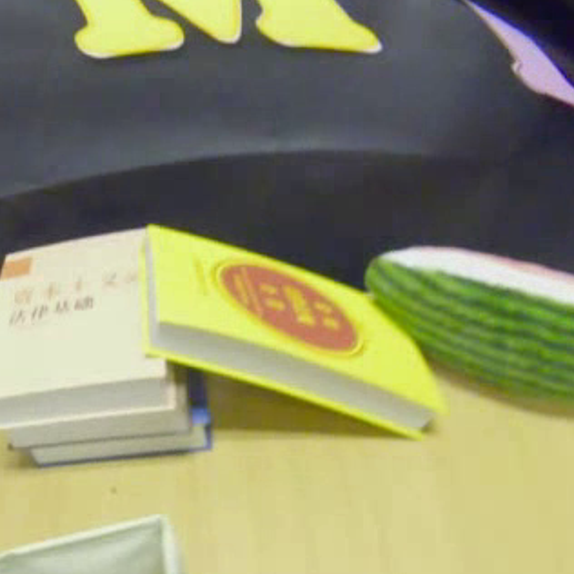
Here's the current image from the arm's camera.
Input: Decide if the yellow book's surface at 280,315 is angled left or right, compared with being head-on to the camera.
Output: Right
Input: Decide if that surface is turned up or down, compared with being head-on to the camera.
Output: Up
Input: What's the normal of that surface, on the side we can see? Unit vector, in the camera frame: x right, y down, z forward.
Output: x=0.44, y=-0.80, z=-0.41
